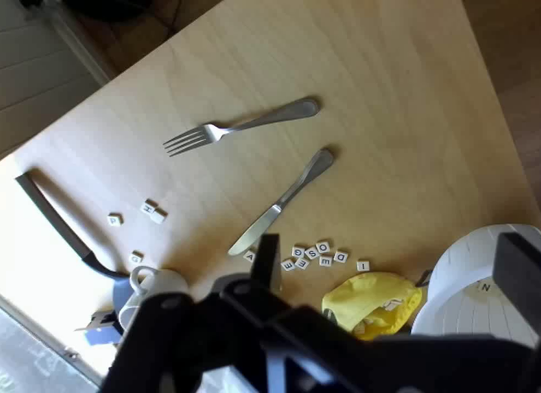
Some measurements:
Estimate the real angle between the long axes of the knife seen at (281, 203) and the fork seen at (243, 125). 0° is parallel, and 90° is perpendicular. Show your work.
Ends: upper (330, 152); lower (231, 256)
Axis, lower to upper (right, down, forward): x=0.57, y=-0.62, z=-0.54
Other ends: right (318, 104); left (164, 147)
Other axis, left to right: x=0.90, y=-0.20, z=-0.38
Result: 33 degrees
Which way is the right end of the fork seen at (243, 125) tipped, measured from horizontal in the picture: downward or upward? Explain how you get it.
Ends: right (318, 104); left (164, 147)
Result: up
